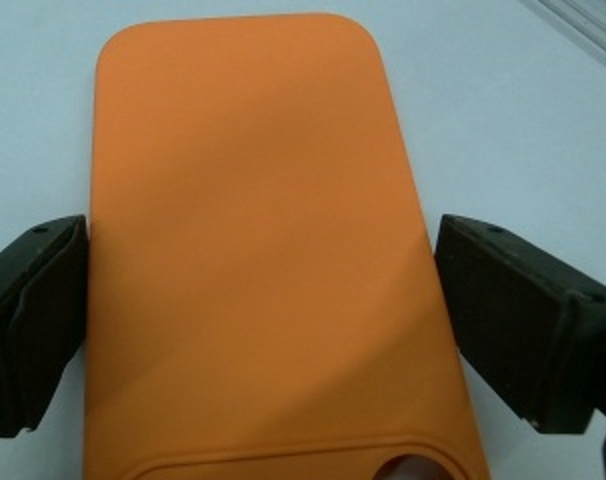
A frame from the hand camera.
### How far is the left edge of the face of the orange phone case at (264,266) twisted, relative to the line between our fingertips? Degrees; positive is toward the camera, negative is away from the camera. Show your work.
Normal (right, down, forward): [0.15, -0.35, -0.93]
Line between the fingertips: [0.99, 0.00, 0.16]
Result: 0

